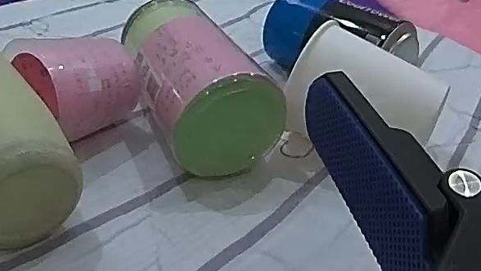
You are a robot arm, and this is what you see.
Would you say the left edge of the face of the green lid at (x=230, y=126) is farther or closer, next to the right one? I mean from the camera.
Closer.
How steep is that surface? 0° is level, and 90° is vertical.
89 degrees.
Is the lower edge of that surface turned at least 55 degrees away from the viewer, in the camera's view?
No.
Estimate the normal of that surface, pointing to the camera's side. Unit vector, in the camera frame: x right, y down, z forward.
[0.41, 0.50, -0.76]
